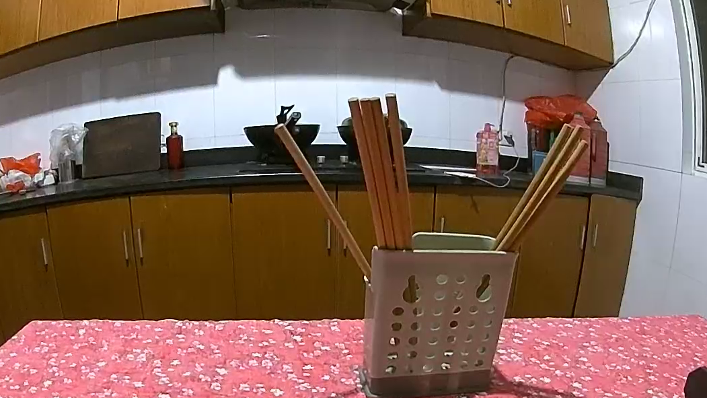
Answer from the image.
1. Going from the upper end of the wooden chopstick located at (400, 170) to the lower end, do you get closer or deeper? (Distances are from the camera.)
deeper
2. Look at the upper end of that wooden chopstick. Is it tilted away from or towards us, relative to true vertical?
towards us
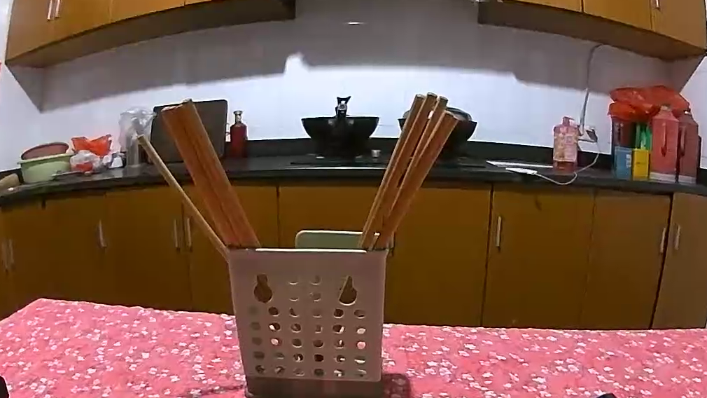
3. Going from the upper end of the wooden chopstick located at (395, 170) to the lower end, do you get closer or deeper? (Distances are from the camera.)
deeper
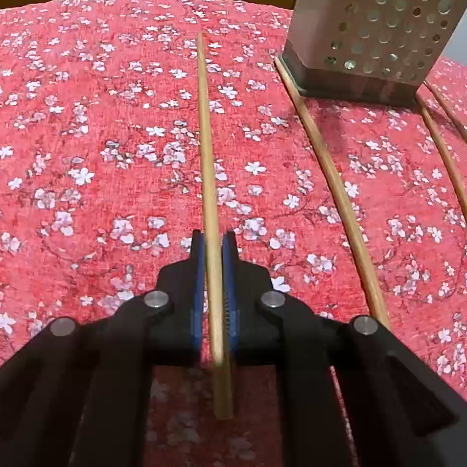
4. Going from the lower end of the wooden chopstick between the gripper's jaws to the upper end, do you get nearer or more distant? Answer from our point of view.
more distant
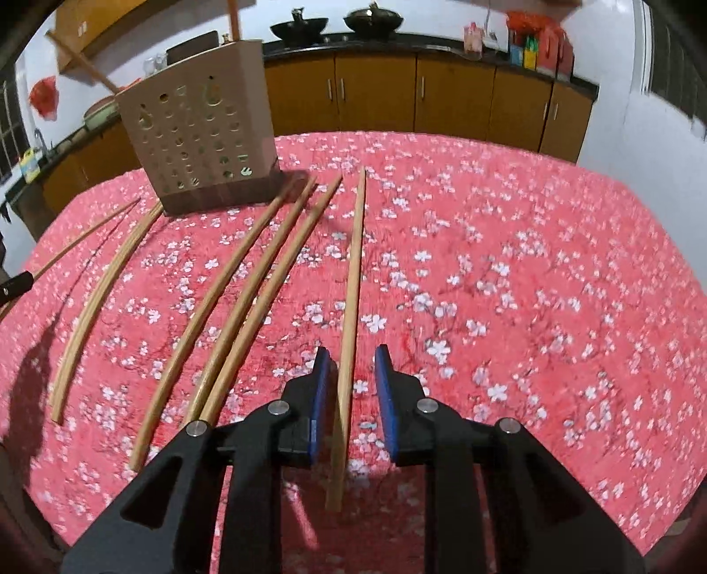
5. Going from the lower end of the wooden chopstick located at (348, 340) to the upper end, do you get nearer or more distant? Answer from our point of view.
more distant
